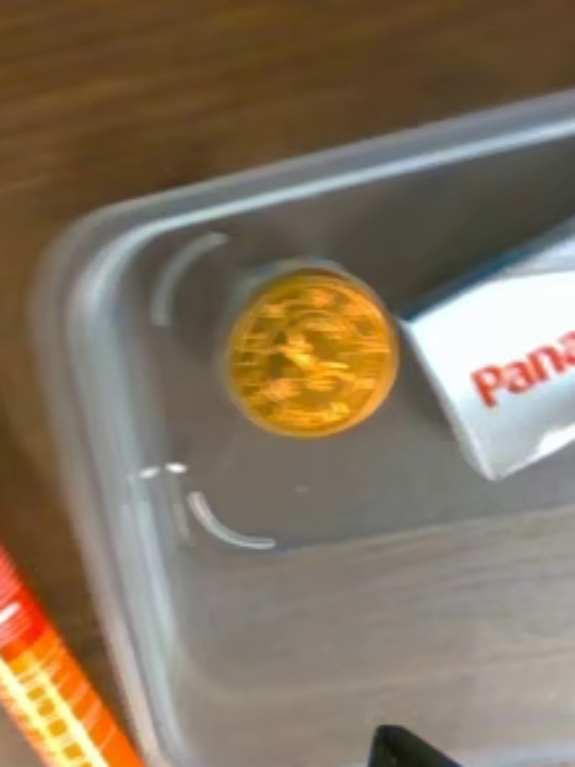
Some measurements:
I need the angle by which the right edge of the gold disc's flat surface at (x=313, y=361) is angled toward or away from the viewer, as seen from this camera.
away by 6°
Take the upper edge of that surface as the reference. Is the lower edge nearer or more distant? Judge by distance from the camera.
more distant
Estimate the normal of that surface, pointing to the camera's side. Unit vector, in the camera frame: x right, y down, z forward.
x=0.08, y=0.24, z=-0.97
